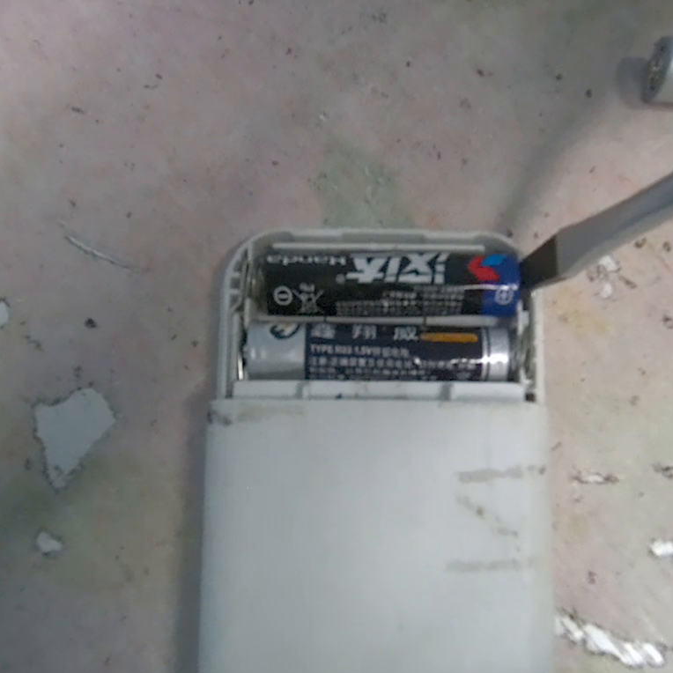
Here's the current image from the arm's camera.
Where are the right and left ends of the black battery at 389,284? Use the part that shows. 520,282 and 260,285
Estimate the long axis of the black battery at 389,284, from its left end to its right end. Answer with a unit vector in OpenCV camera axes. [1.00, -0.01, -0.07]
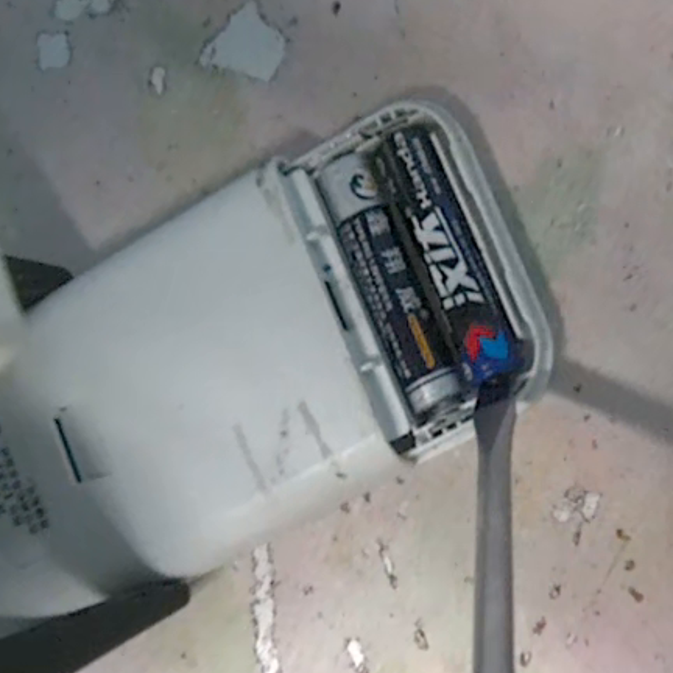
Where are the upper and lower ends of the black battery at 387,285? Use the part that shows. 335,160 and 438,407
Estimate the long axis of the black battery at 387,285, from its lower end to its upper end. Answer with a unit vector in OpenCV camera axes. [-0.37, -0.88, 0.31]
